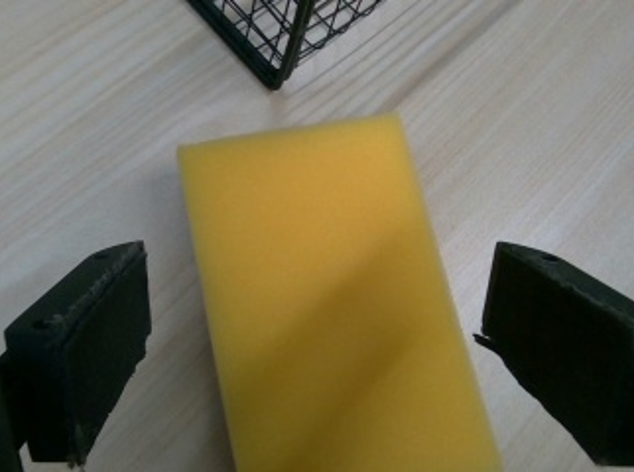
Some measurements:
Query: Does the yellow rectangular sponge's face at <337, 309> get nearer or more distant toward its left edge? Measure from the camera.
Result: nearer
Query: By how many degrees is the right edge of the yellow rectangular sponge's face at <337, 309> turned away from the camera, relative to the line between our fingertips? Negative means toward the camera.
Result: 6
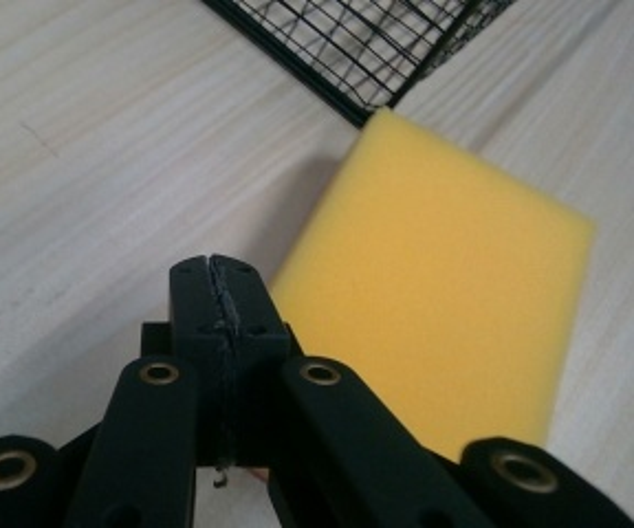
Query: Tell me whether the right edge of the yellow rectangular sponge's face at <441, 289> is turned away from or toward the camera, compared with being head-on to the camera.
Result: away from the camera
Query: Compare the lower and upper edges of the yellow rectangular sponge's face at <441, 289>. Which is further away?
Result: the upper edge
